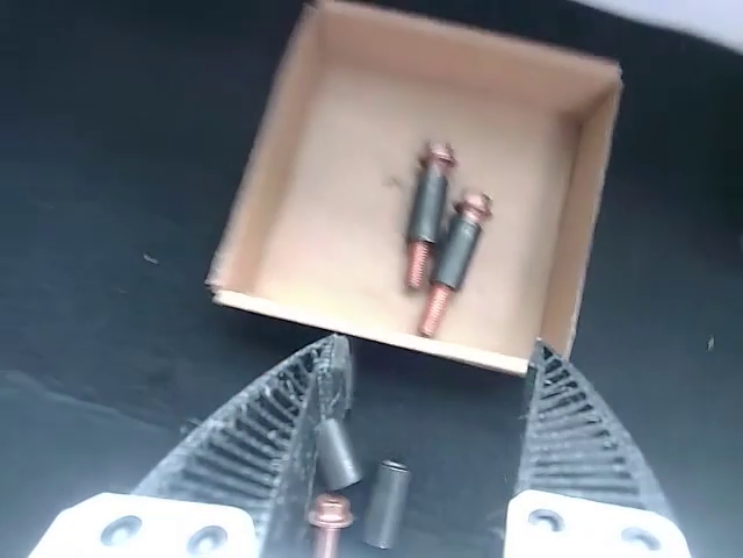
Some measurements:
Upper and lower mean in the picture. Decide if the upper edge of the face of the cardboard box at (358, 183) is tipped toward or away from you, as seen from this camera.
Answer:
away
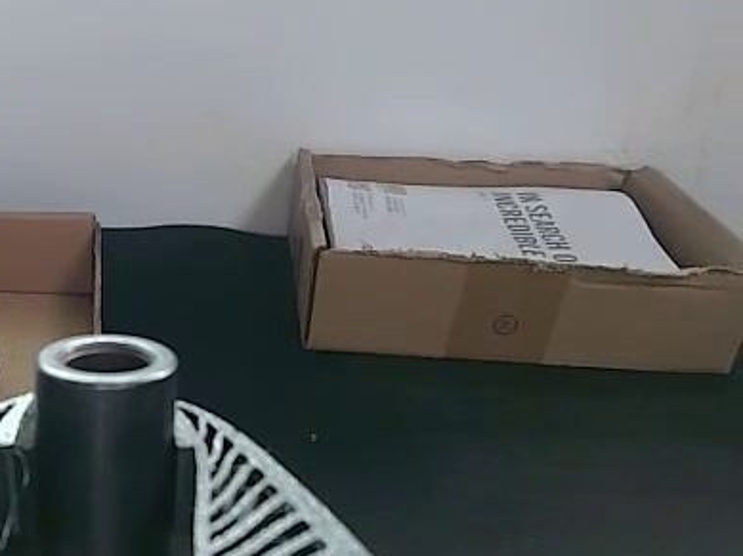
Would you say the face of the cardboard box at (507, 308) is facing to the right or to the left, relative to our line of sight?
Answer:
right
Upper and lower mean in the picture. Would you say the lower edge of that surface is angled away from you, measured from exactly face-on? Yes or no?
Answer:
yes
